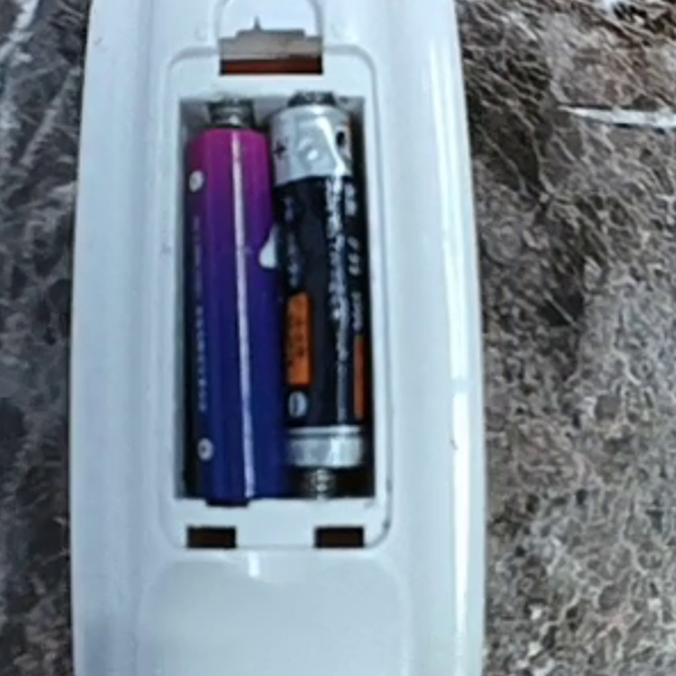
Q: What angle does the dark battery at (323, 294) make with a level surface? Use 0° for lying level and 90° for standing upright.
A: 6 degrees.
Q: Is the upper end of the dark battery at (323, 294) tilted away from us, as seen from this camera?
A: Yes.
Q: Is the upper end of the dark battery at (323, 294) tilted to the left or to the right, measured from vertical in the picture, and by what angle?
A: 2 degrees to the left.
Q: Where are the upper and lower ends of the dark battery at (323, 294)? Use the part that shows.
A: (313, 94) and (330, 494)
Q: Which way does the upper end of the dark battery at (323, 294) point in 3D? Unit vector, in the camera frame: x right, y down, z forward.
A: x=-0.04, y=-1.00, z=0.09
